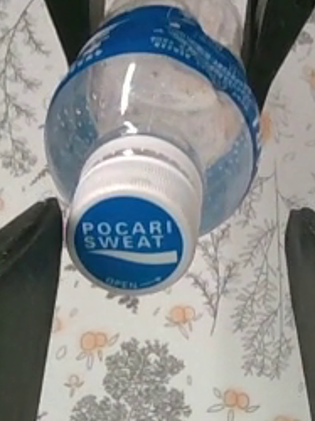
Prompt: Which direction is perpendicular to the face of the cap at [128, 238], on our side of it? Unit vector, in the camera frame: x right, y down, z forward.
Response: x=-0.07, y=0.48, z=-0.88

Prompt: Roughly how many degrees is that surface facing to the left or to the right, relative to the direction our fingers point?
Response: Left by 2°

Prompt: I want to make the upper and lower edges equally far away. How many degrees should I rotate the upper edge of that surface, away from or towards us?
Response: Turn it away from us by 31°

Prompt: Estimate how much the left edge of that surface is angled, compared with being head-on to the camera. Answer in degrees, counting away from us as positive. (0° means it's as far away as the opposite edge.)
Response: 7

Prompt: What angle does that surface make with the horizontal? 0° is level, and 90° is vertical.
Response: 50°

